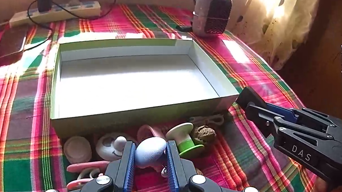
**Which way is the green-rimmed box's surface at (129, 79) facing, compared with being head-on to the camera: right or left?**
Right

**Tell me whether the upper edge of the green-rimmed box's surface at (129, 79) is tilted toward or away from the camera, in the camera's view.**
Away

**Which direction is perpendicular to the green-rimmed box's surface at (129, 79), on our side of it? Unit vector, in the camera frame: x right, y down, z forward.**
x=0.28, y=-0.68, z=-0.68

